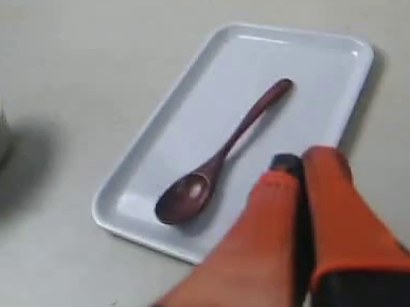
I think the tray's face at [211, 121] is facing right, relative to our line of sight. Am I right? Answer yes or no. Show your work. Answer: Normal (right, down, forward): [-0.34, -0.57, -0.75]
Result: no
